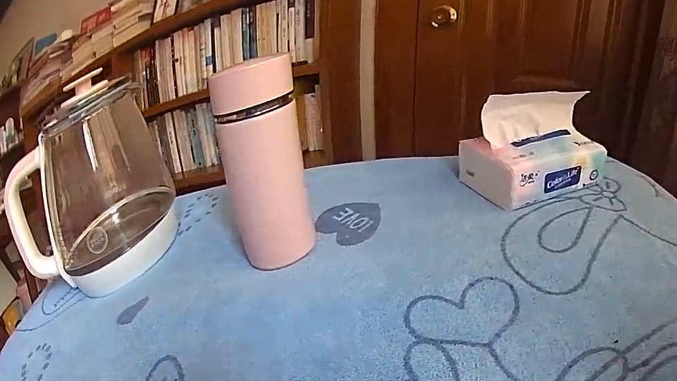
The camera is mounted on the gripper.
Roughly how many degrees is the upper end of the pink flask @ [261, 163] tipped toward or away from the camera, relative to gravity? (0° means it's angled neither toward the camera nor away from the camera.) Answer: 0 deg.
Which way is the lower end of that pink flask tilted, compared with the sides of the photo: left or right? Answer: Right.
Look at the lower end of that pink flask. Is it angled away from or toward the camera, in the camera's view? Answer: Away from the camera.
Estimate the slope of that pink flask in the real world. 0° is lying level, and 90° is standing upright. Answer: 88 deg.
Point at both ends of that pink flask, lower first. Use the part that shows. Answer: [282, 266] and [251, 59]
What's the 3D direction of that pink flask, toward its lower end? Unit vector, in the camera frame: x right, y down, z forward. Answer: x=0.13, y=0.91, z=0.38
